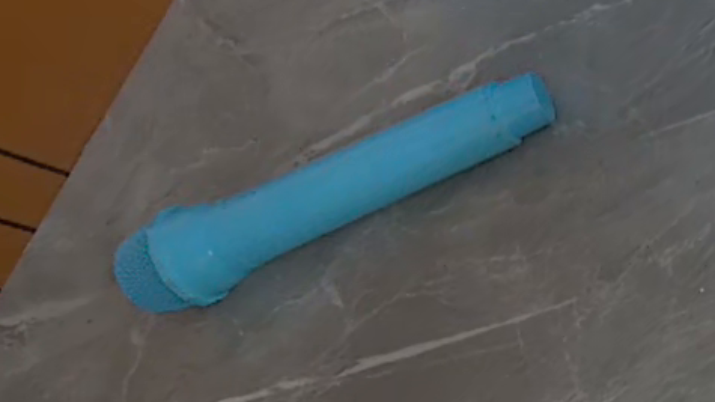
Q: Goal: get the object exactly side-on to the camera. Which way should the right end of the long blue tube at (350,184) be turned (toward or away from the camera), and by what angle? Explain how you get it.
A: Ends: right (548,92); left (122,289)
Axis, left to right (right, down, forward): (0.81, -0.39, -0.43)
Result: turn it 26 degrees away from the camera
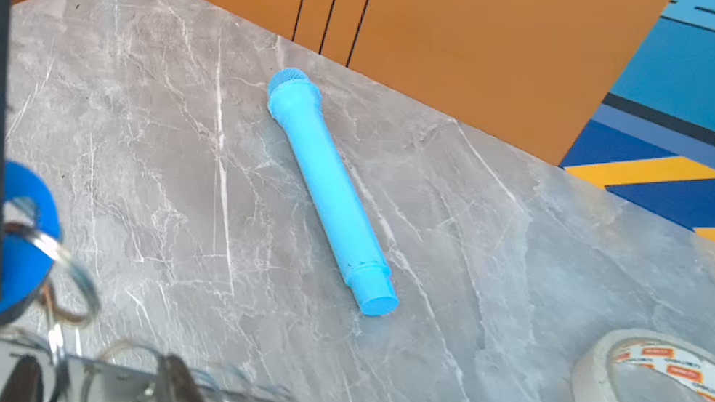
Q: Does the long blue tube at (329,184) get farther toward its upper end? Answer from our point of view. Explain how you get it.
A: Ends: upper (281,70); lower (383,314)
Axis, lower to upper (right, down, forward): (-0.31, -0.77, 0.55)
Result: yep
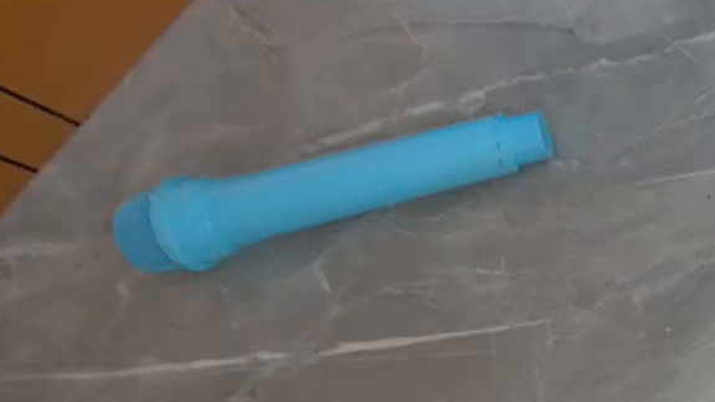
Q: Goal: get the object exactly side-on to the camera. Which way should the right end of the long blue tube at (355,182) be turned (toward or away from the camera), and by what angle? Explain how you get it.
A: Ends: right (550,131); left (118,243)
Axis, left to right (right, down, forward): (0.87, -0.25, -0.42)
Result: turn it 26 degrees away from the camera
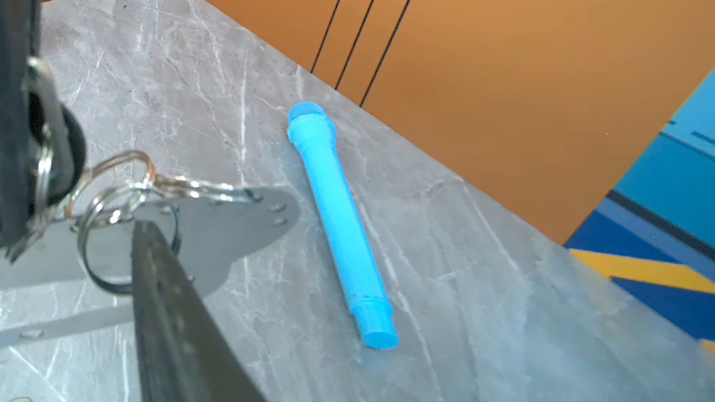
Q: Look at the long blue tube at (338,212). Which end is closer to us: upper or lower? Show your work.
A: Ends: upper (301,102); lower (385,349)
Axis, lower to upper (right, down, forward): (-0.22, -0.79, 0.57)
Result: lower
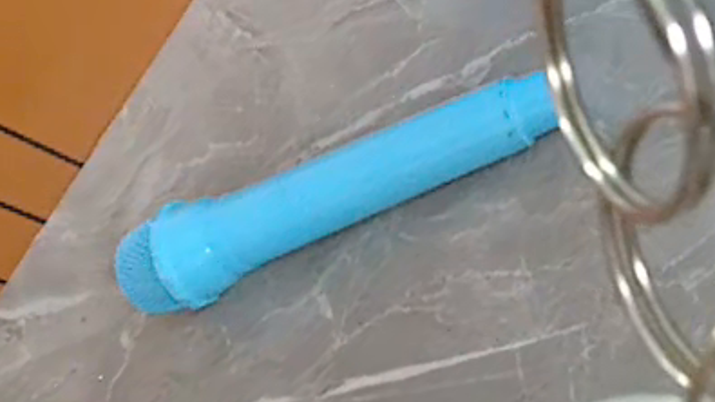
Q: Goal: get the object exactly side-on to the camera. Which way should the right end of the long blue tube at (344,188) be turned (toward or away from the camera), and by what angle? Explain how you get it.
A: Ends: right (551,94); left (120,288)
Axis, left to right (right, down, forward): (0.84, -0.35, -0.41)
Result: turn it 25 degrees away from the camera
